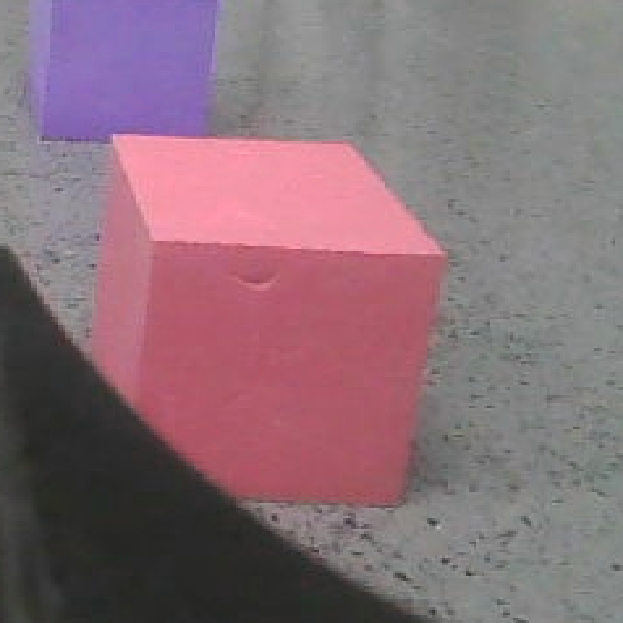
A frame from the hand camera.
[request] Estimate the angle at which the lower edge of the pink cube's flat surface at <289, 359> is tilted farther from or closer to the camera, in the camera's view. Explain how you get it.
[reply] Normal (right, down, forward): x=0.25, y=0.49, z=-0.84
Result: 32 degrees farther
